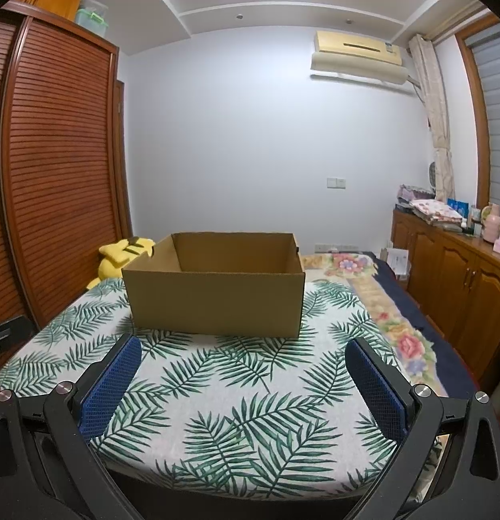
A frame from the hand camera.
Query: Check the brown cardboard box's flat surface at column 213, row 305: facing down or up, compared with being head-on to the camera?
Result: down
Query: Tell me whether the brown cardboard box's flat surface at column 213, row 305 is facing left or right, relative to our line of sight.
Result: left
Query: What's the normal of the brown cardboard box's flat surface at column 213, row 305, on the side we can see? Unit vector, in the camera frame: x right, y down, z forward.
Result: x=-0.08, y=0.40, z=-0.91
